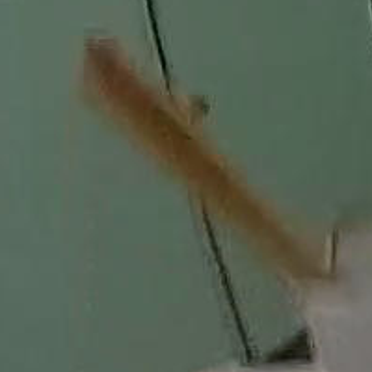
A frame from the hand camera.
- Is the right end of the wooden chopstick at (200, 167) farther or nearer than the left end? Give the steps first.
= Ends: right (323, 285); left (82, 46)
Axis, left to right (right, down, forward): x=0.72, y=0.66, z=0.21
Result: Farther.
